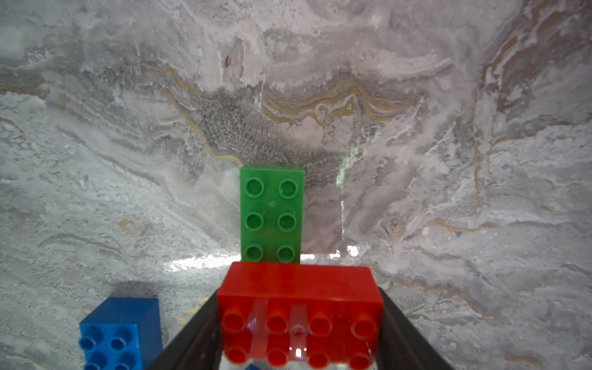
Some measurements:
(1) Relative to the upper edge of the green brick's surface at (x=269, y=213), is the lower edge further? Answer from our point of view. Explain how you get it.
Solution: Normal (right, down, forward): [0.00, 0.16, -0.99]
Result: yes
